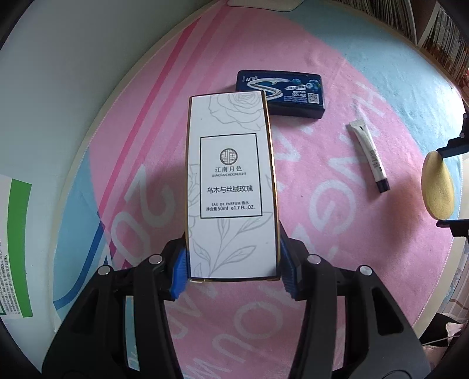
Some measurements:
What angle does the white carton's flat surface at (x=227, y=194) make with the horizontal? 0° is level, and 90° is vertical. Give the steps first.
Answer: Normal (right, down, forward): x=-0.11, y=-0.17, z=-0.98
Up: x=-0.21, y=-0.16, z=-0.97
Result: 6°
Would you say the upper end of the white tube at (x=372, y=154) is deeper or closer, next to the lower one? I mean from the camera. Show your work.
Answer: Ends: upper (x=355, y=119); lower (x=384, y=191)
Axis, lower to upper (right, down, forward): x=-0.17, y=-0.95, z=0.26
Result: deeper
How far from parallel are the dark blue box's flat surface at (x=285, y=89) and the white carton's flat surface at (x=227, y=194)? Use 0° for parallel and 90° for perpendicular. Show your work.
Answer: Normal (right, down, forward): x=-0.24, y=-0.11, z=-0.96
Other normal: x=-0.11, y=-0.17, z=-0.98
Result: 8°
